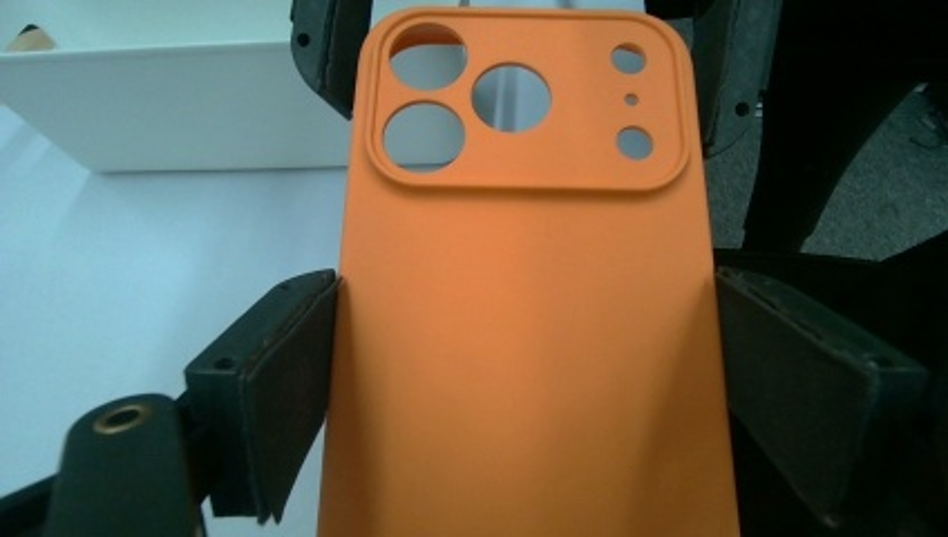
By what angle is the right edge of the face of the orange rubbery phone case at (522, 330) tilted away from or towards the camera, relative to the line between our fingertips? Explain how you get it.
Normal (right, down, forward): x=-0.01, y=-0.26, z=-0.97
Line between the fingertips: x=1.00, y=0.00, z=0.00
Result: 0 degrees

